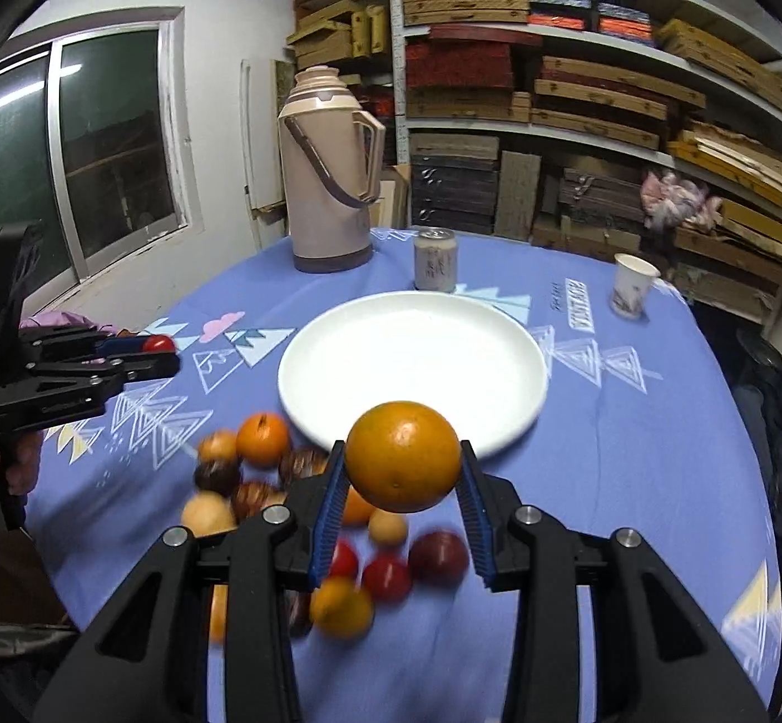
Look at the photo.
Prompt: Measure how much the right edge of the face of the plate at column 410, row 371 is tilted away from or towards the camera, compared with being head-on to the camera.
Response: 1° towards

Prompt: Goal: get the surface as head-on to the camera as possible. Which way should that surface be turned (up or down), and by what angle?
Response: turn it 50° down

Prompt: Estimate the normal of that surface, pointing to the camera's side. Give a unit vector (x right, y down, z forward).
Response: [-0.05, -0.79, -0.62]

